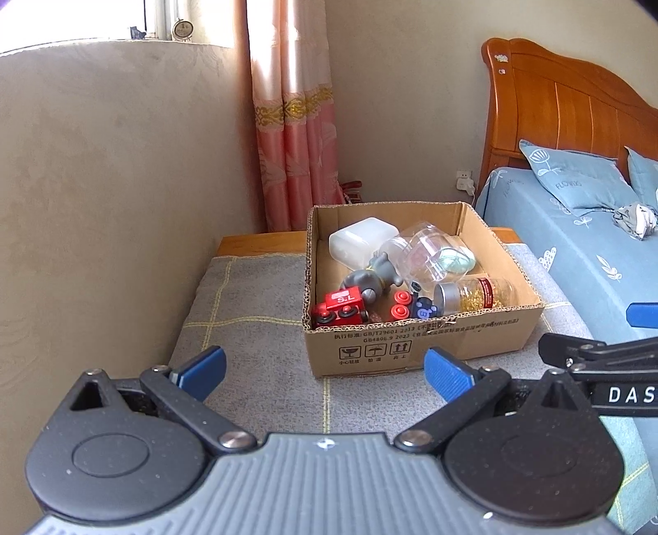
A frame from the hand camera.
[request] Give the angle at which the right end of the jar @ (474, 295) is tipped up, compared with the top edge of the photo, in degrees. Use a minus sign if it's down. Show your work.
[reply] Ends: right (515, 290); left (433, 301)
Result: 8
